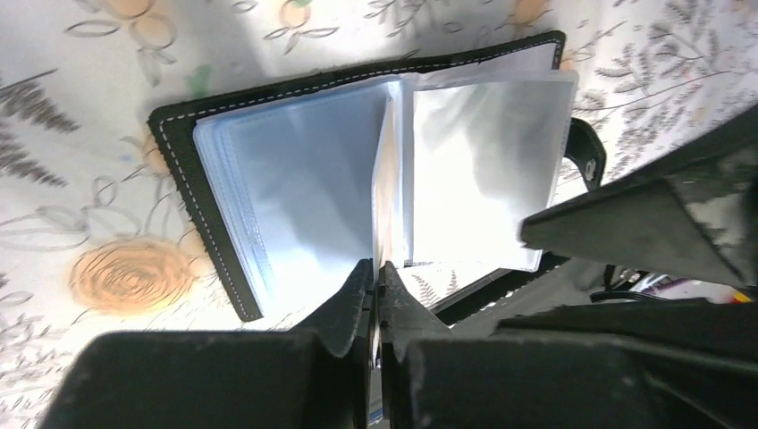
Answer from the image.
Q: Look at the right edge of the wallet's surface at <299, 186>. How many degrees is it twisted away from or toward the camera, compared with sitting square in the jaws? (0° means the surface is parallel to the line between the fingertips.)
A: 21 deg away from the camera
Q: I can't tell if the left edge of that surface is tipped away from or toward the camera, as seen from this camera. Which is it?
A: toward the camera
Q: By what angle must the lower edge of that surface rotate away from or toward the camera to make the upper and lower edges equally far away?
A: turn it 29 deg toward the camera
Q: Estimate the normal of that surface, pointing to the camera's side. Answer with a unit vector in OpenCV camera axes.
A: (0.35, 0.54, -0.77)
